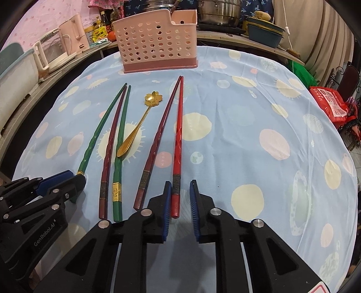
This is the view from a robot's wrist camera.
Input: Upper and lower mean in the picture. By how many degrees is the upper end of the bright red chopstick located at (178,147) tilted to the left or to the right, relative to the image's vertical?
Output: 3° right
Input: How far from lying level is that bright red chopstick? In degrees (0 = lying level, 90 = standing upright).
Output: 1°
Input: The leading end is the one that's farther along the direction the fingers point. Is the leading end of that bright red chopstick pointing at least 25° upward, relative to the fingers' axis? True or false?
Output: true
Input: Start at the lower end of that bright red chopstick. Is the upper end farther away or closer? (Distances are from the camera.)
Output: farther away
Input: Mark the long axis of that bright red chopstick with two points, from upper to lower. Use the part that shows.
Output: (182,76) and (174,218)
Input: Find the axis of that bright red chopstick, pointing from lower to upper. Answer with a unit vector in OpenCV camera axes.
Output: (0.03, -0.81, 0.59)
